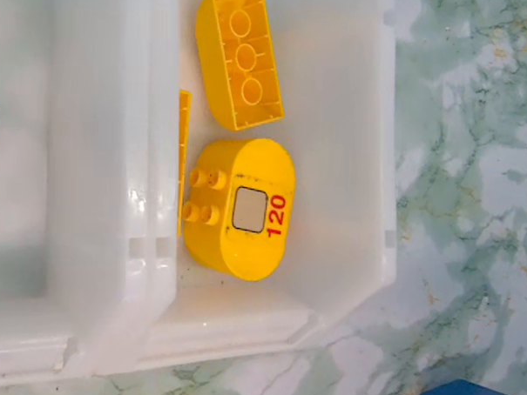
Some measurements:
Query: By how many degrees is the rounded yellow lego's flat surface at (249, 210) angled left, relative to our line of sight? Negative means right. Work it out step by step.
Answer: Normal (right, down, forward): x=0.63, y=0.03, z=-0.77
Result: -38
